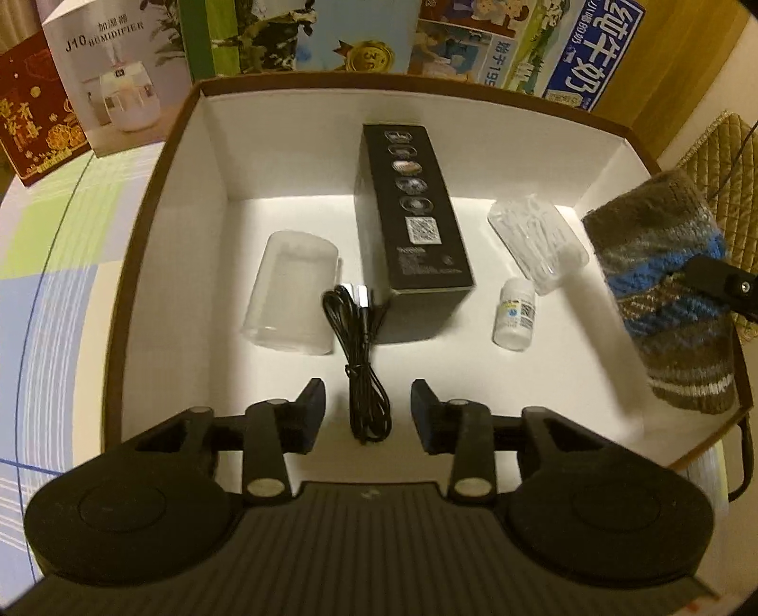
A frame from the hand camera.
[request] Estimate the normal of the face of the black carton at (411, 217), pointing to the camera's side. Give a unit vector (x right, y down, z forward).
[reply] x=0.15, y=-0.40, z=-0.91
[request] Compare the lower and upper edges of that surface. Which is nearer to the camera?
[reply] the lower edge
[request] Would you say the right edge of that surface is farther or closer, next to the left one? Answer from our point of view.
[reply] farther
